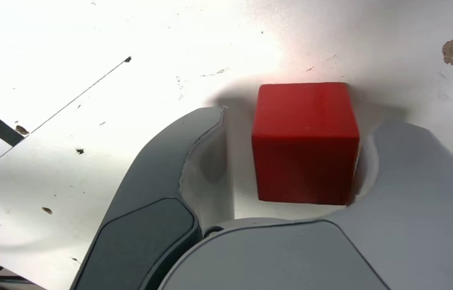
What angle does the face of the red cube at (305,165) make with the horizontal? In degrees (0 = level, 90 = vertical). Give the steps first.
Normal (right, down, forward): (-0.22, 0.58, -0.79)
Up: (-0.18, 0.65, -0.74)
Result: 6°.
